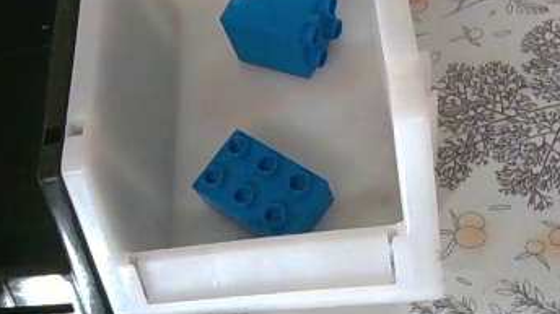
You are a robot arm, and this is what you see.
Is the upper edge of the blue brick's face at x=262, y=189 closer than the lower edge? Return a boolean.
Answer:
False
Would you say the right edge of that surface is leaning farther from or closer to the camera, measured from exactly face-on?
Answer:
Closer
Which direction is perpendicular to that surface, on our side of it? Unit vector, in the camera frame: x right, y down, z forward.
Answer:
[-0.20, -0.47, -0.86]
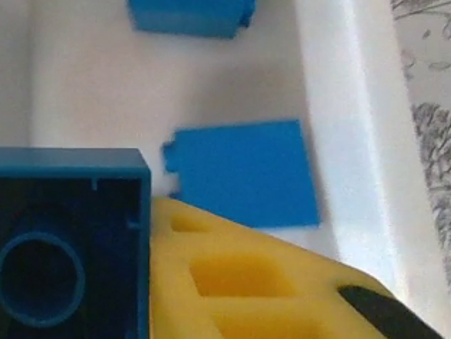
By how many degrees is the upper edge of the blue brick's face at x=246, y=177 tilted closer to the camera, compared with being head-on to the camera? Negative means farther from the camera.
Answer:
-3
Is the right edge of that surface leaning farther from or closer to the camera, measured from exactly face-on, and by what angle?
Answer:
7° farther
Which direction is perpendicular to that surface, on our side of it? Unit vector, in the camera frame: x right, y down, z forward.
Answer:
[0.09, -0.07, -0.99]
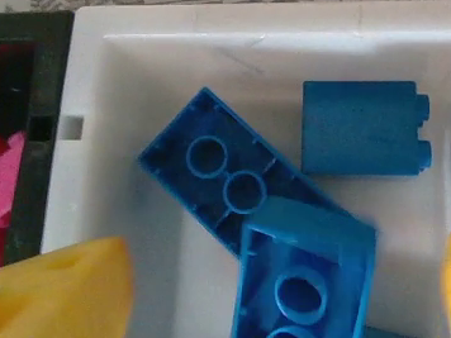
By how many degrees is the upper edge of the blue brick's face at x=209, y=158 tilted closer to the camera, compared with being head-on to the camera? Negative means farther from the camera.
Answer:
-2
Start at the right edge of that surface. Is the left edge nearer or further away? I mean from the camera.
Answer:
Further away
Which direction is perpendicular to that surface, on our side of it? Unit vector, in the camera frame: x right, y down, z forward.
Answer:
[-0.25, -0.01, -0.97]
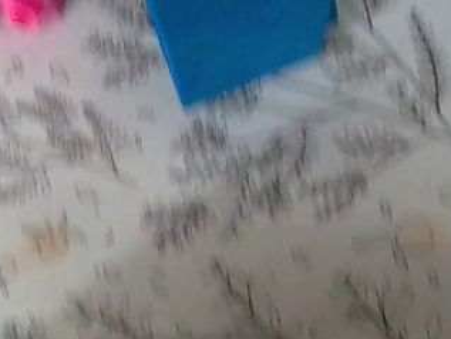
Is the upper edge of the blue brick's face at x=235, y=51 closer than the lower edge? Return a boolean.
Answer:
True
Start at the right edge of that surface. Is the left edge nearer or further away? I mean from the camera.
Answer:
Nearer
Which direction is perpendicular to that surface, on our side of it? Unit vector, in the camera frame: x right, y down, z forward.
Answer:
[0.32, 0.88, -0.35]
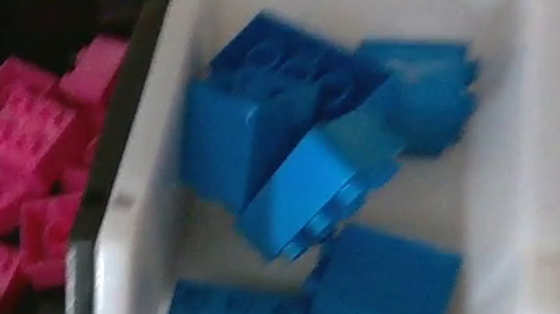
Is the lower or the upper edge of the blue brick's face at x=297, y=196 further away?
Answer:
Lower
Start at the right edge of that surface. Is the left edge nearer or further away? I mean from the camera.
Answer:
Further away
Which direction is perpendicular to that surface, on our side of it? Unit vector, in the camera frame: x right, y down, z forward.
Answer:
[-0.52, 0.28, -0.81]
